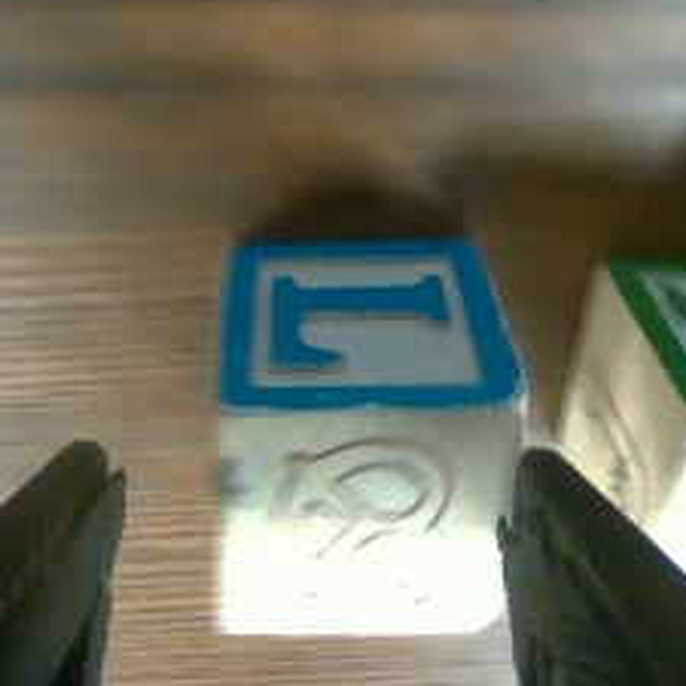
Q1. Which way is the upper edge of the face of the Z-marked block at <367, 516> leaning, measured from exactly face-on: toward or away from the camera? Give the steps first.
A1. Normal (right, down, forward): (0.03, 0.54, -0.84)
Result: Toward

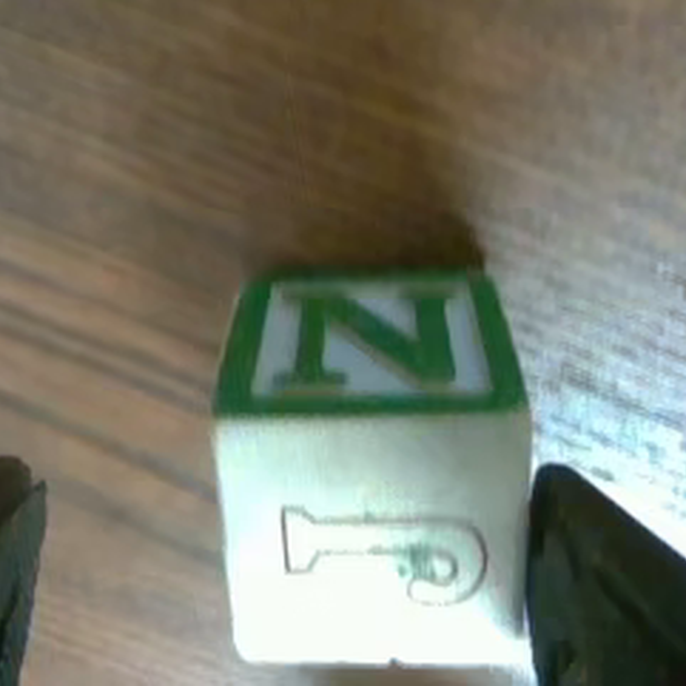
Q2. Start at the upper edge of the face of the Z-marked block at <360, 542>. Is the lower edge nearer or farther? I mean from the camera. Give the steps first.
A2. Normal (right, down, forward): (-0.05, 0.44, -0.90)
Result: Farther

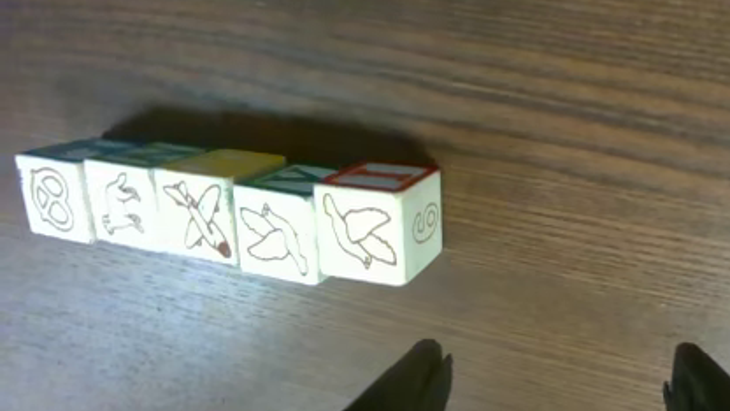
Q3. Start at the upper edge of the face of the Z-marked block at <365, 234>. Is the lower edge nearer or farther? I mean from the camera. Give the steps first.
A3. Normal (right, down, forward): (-0.51, 0.30, -0.81)
Result: Farther

